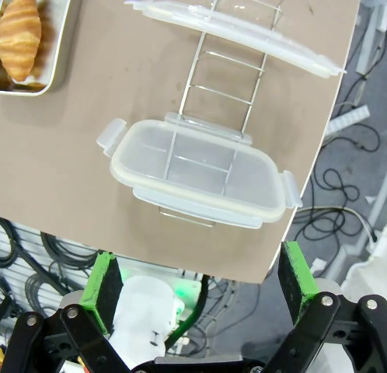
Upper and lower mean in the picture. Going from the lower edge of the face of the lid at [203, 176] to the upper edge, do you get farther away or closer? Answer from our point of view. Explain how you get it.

Normal (right, down, forward): x=0.26, y=-0.80, z=-0.54
Result: Farther away

